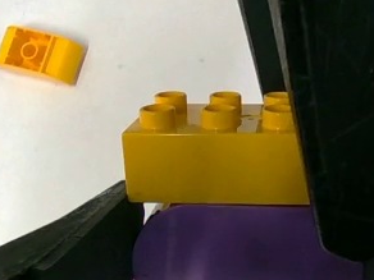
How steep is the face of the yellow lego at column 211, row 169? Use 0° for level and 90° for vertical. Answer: 27°
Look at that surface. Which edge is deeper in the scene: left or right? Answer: left
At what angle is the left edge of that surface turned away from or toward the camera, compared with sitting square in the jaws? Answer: away by 1°
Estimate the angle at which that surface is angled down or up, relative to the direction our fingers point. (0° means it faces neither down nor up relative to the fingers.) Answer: up by 36°
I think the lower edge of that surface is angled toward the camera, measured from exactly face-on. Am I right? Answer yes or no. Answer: no
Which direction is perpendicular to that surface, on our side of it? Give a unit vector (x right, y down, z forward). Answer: x=-0.19, y=0.25, z=-0.95
